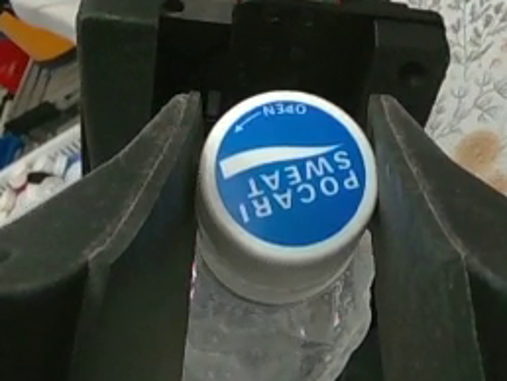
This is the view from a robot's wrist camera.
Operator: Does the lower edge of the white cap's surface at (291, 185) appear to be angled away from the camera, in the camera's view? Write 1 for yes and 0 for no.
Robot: 0
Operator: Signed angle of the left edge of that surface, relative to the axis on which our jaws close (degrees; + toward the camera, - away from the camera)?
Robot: 7
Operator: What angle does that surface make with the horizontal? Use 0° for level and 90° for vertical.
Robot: 44°
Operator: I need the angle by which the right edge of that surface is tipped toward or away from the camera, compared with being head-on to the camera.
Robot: away from the camera by 7°
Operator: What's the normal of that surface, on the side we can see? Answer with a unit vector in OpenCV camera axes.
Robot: x=0.07, y=-0.40, z=-0.91
